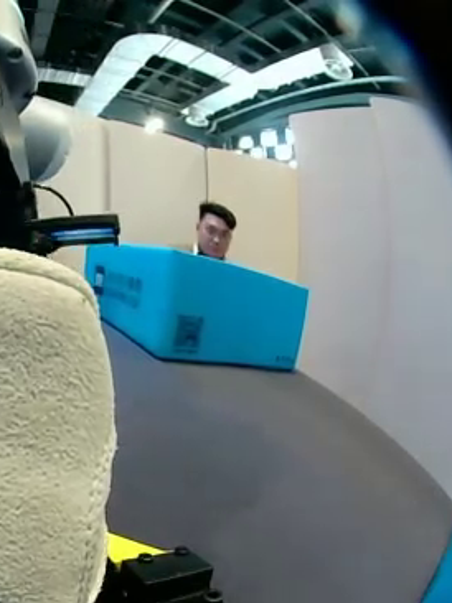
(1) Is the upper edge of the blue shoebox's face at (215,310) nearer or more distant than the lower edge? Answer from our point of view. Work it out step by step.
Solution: Normal (right, down, forward): x=0.63, y=0.19, z=-0.76
Result: nearer
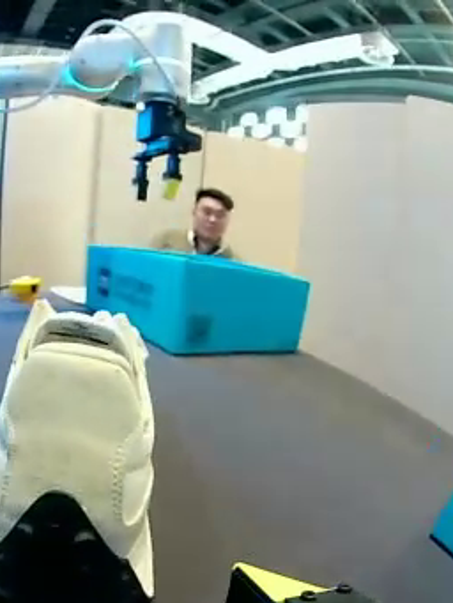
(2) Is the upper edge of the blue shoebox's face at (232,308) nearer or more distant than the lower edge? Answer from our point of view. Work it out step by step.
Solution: Normal (right, down, forward): x=0.66, y=0.22, z=-0.72
Result: nearer
